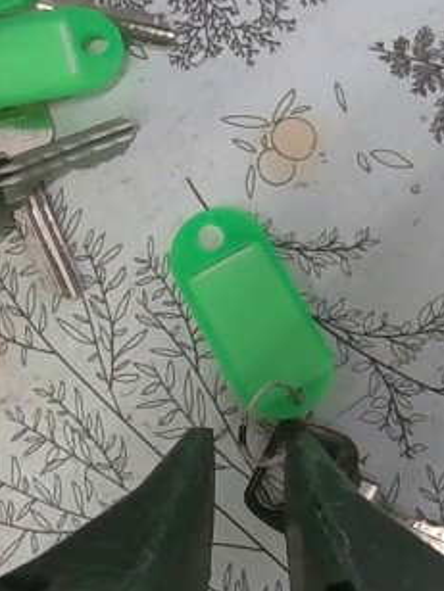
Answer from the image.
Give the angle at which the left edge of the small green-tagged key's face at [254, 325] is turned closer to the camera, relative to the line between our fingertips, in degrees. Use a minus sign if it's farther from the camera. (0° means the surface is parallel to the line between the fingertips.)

-5

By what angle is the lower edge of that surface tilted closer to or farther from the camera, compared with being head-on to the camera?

Closer to the camera by 7°

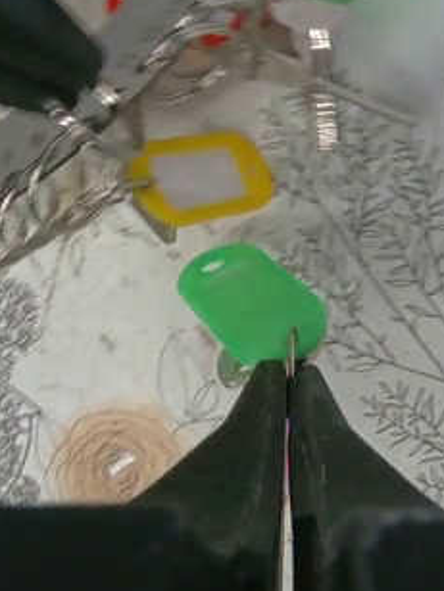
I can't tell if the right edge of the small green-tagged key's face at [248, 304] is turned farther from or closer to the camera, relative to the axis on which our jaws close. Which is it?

Closer to the camera

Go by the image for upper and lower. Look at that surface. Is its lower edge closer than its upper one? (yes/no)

Yes

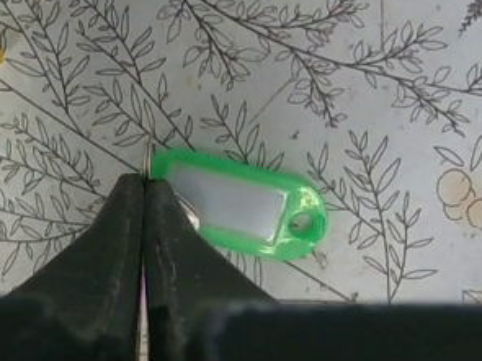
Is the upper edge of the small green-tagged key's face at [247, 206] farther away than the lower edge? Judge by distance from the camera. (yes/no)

No

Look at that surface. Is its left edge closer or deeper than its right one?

Closer

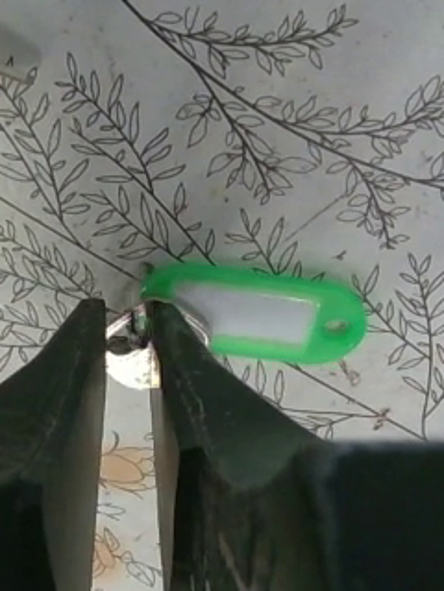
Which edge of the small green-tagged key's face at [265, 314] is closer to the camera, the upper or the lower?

The upper edge

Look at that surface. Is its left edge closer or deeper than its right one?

Closer

